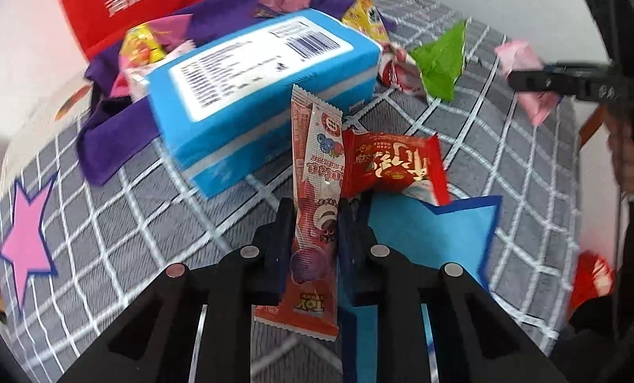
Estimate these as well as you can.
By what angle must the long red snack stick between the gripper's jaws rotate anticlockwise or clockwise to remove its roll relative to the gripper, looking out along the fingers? Turn it 2 degrees anticlockwise.
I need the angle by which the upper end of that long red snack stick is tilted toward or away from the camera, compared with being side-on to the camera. 7 degrees away.
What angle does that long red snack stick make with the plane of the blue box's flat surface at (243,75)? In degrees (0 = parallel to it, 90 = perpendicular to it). 12 degrees.
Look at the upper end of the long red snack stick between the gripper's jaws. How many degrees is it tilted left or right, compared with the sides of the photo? 2 degrees right.
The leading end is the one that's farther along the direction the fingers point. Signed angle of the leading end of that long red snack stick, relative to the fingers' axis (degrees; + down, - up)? -52
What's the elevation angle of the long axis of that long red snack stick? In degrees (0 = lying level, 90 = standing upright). 15 degrees.
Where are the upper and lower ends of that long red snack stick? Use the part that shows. (319,86) and (310,340)
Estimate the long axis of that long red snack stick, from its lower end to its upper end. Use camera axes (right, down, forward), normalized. x=0.03, y=-0.98, z=0.19
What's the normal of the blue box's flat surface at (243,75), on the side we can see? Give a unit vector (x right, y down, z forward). x=0.05, y=-0.39, z=-0.92
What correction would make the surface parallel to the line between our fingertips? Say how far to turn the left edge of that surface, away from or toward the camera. Turn it 1 degree away from the camera.
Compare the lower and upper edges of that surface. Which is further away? Upper.
